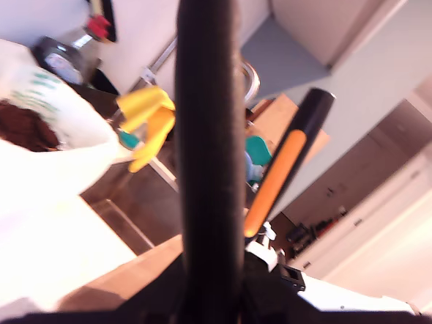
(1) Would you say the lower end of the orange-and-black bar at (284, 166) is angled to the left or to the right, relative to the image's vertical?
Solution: To the left
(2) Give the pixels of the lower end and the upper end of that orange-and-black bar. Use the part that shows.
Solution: (246, 236) and (325, 91)
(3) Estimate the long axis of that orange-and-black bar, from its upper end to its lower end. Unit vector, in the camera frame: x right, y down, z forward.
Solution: [-0.46, 0.89, 0.04]
